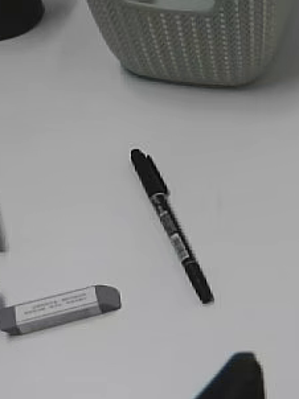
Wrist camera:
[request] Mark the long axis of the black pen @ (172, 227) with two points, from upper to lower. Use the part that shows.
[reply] (136, 148) and (207, 303)
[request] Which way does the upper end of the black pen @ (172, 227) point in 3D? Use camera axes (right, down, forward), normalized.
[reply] (-0.27, -0.67, 0.69)
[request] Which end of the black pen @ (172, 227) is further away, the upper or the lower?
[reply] the upper end
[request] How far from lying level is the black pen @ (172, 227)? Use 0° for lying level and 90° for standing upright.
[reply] 0 deg
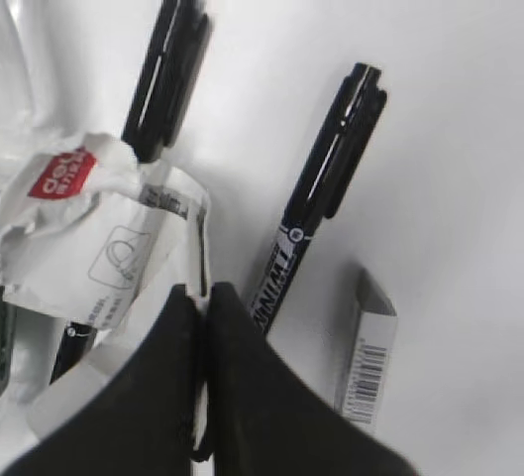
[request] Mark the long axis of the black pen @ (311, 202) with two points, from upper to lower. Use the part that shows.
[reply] (377, 68) and (251, 326)
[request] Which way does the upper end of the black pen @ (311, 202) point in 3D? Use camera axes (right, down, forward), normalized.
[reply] (0.40, -0.87, -0.29)
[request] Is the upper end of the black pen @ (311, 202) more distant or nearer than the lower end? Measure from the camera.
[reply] nearer
